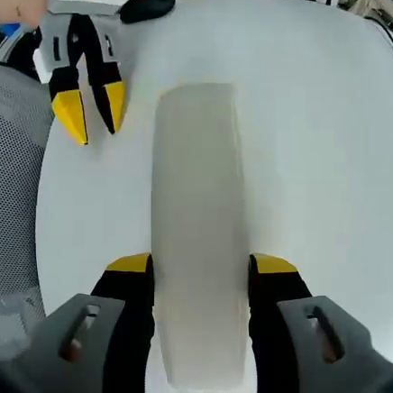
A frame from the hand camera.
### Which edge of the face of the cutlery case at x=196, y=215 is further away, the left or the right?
The left edge.

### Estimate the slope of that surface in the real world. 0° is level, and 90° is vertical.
1°.

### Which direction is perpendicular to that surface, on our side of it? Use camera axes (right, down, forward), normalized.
[-0.17, -0.16, -0.97]

